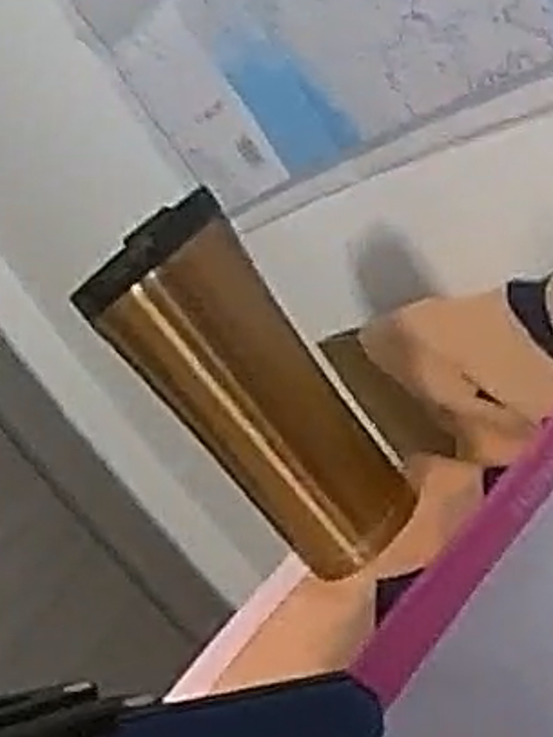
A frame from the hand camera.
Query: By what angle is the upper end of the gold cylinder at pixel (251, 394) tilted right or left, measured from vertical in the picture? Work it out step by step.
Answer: Ends: upper (127, 236); lower (381, 550)
Result: Left by 39 degrees.
